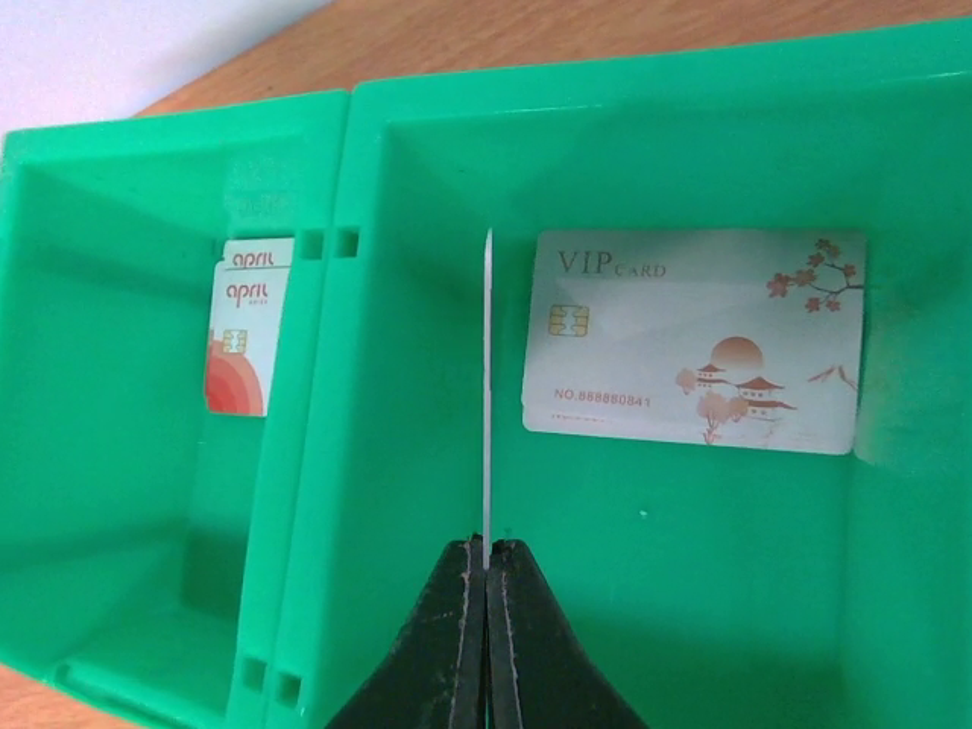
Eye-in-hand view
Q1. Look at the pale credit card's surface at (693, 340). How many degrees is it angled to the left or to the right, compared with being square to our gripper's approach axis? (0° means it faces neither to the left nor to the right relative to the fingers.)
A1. left by 23°

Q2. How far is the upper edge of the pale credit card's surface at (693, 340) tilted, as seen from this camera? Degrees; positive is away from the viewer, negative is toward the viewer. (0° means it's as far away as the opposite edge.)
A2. 5

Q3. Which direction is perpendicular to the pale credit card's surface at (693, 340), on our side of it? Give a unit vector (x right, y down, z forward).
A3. x=-0.36, y=-0.04, z=-0.93

